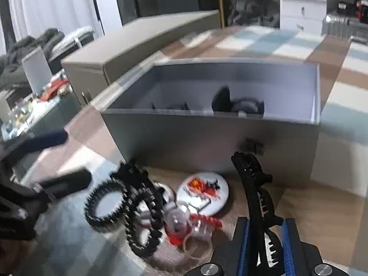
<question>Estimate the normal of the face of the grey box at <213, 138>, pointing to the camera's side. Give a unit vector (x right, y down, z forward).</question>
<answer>[-0.41, 0.63, -0.66]</answer>
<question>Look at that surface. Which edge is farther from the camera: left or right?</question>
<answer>left</answer>
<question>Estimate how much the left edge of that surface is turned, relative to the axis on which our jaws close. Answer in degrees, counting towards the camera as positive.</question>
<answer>-9</answer>
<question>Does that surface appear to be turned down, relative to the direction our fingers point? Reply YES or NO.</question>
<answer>YES</answer>
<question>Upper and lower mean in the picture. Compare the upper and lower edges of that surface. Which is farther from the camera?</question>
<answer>lower</answer>
